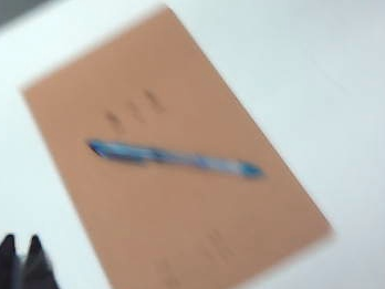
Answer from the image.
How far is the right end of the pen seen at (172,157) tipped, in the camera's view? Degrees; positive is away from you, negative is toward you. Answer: -7
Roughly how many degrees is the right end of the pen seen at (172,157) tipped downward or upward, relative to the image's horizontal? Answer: 8 degrees downward.
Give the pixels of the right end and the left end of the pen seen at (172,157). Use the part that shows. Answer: (264,170) and (87,146)
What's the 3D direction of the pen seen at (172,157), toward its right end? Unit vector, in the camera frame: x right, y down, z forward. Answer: [0.99, 0.11, -0.09]
